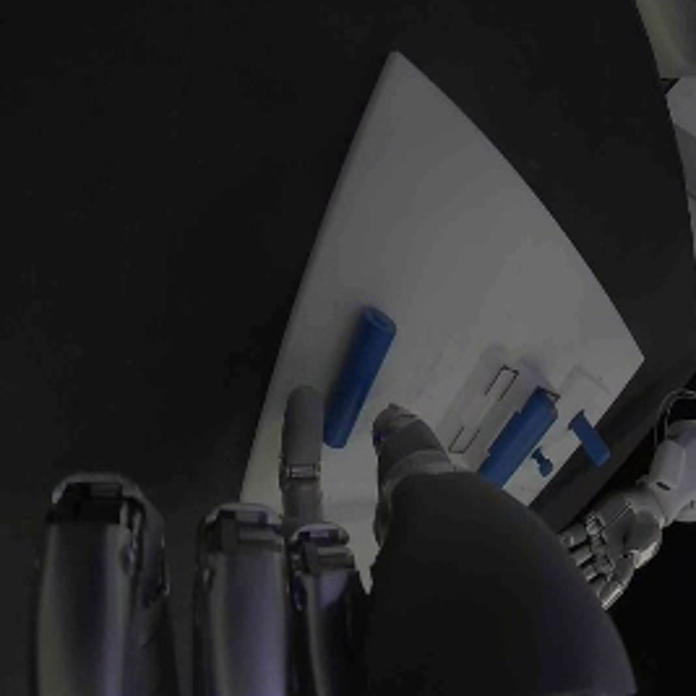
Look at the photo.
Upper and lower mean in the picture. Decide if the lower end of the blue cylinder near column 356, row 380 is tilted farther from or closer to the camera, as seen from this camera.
farther from the camera
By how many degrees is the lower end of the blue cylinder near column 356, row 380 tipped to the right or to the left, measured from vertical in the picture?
to the left by 22°
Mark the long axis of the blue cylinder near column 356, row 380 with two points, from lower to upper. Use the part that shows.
column 329, row 445 and column 383, row 314
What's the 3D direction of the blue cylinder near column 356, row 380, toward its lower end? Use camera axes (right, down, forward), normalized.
x=-0.39, y=0.83, z=0.41
